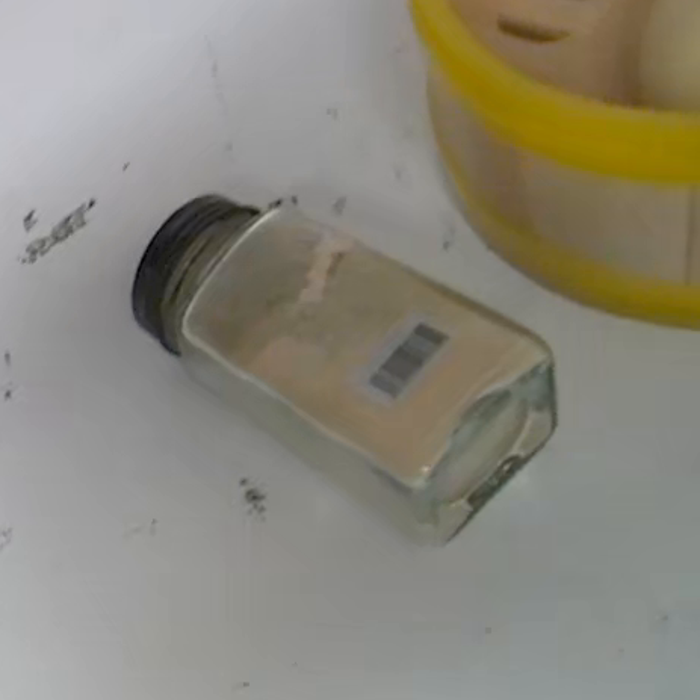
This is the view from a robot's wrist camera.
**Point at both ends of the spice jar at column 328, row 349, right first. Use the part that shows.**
column 525, row 470 and column 150, row 240

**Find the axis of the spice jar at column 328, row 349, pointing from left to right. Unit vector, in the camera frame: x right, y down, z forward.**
(0.75, 0.49, -0.45)

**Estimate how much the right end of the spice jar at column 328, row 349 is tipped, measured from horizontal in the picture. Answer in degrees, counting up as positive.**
-32

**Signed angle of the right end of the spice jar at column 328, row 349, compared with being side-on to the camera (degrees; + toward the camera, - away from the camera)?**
29

